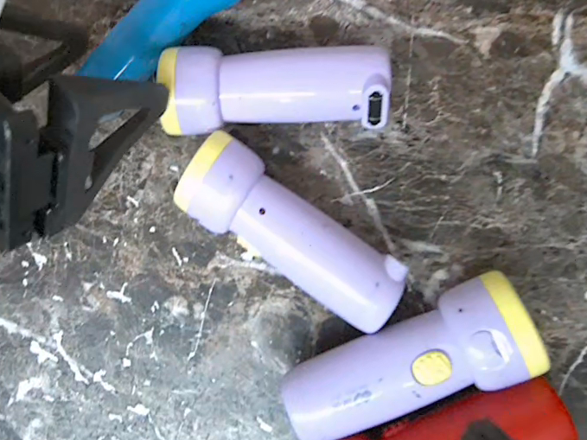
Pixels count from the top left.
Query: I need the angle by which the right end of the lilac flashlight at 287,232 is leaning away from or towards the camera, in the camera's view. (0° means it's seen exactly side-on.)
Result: Away by 4 degrees
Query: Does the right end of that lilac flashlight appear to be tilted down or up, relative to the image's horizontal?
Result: Down
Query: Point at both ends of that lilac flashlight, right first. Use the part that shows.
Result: 393,310 and 191,160
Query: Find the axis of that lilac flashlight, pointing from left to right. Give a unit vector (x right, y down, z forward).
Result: (0.82, 0.56, 0.06)
